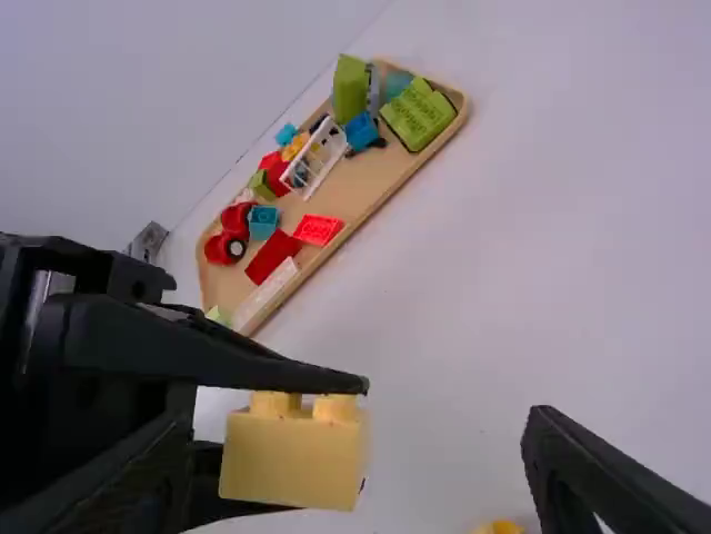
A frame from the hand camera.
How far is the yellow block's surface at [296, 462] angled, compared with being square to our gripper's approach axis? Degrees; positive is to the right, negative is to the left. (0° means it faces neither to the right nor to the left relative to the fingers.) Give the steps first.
Normal (right, down, forward): [-0.12, -0.21, -0.97]
Fingers: [0.01, -0.43, 0.90]
Result: -8

